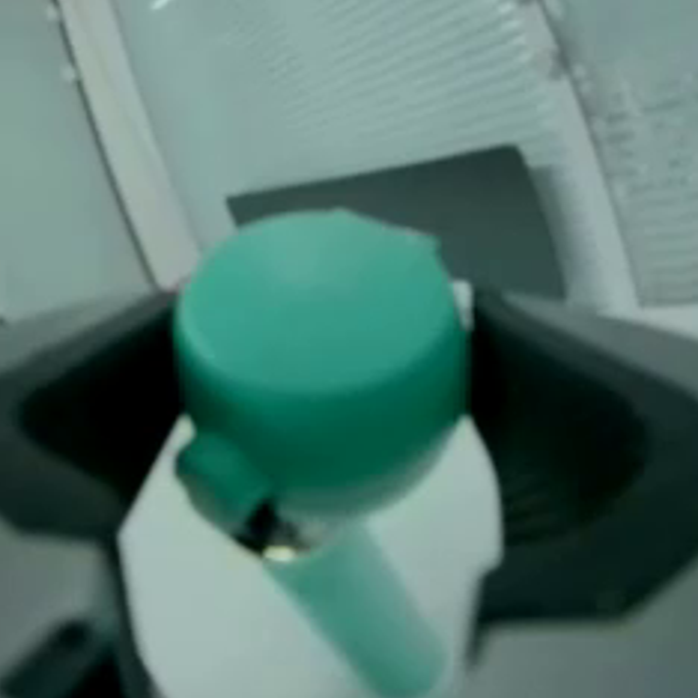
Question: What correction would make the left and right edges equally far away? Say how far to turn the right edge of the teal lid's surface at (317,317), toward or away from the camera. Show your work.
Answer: Normal (right, down, forward): [0.05, -0.38, -0.92]
Result: 0°.

